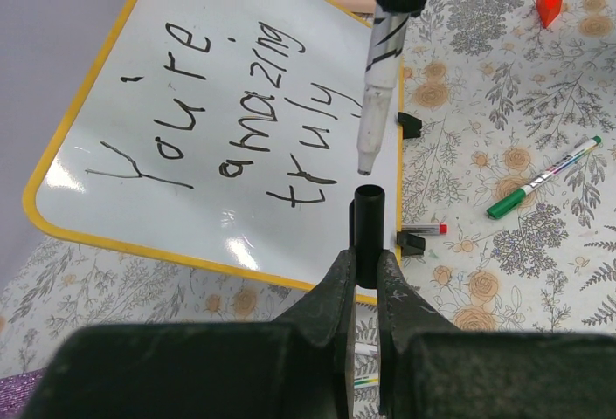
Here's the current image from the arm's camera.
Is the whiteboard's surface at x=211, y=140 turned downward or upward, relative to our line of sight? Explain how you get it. Normal (right, down, forward): x=0.42, y=-0.36, z=-0.83
Result: up
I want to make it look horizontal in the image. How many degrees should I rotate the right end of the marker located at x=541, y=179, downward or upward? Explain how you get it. Ends: right x=599, y=137; left x=490, y=216
Result: turn it 36° down
